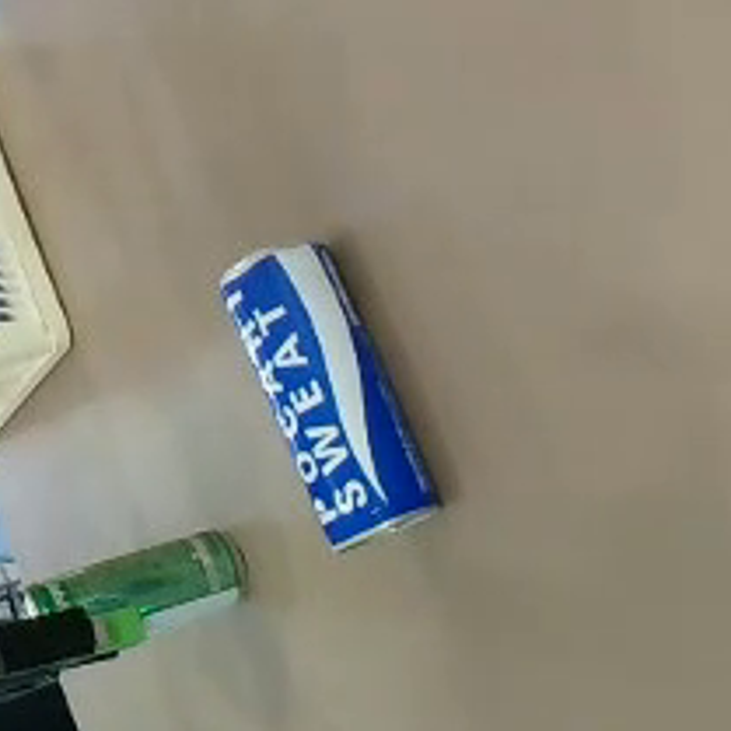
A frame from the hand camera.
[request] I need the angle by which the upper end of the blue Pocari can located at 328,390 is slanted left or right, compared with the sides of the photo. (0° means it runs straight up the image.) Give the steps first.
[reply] Ends: upper 263,250; lower 390,532
Result: 24 degrees left
